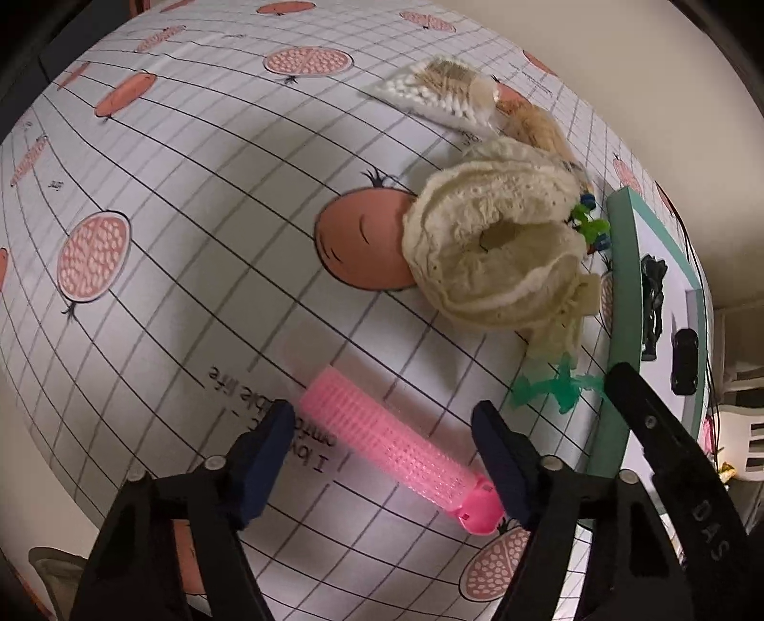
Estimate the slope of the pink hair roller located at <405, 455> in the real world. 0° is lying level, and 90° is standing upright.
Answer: 3°
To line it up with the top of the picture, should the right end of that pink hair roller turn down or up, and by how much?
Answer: Turn it 35° up
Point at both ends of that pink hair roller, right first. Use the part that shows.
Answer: <503, 518> and <311, 383>
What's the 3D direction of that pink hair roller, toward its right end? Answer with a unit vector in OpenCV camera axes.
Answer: x=0.77, y=0.63, z=-0.03
